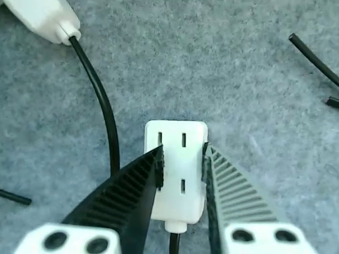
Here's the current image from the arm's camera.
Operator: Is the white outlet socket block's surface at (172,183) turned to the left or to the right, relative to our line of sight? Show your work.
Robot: Normal (right, down, forward): x=-0.21, y=-0.02, z=-0.98
Result: Left
